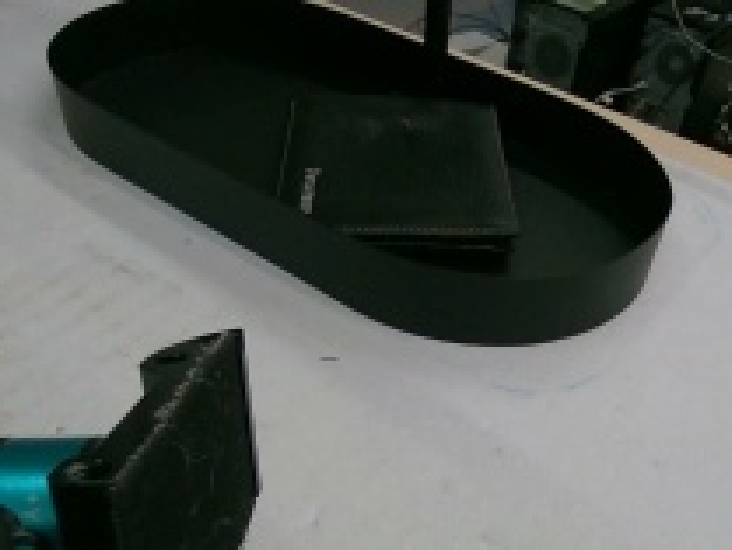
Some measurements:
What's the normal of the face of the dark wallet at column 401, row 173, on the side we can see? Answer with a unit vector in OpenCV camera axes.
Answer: (-0.02, -0.78, -0.63)
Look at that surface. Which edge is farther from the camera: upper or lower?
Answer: The upper edge
